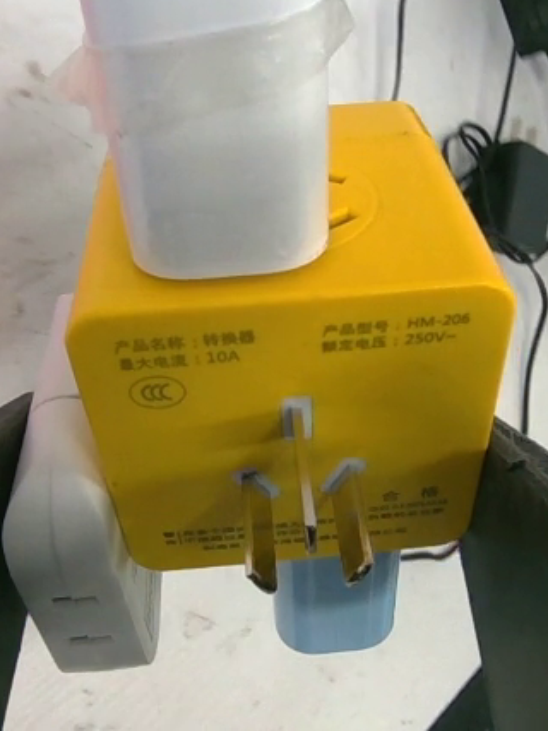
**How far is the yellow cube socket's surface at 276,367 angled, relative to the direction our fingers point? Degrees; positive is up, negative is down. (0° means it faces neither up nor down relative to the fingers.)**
14

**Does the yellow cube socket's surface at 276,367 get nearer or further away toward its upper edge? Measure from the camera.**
nearer

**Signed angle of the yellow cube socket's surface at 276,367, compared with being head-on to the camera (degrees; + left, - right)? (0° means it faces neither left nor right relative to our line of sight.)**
-7

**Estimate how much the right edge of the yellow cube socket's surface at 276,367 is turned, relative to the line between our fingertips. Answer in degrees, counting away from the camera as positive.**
6

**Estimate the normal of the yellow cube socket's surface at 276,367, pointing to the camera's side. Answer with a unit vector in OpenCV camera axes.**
(0.09, 0.64, -0.76)

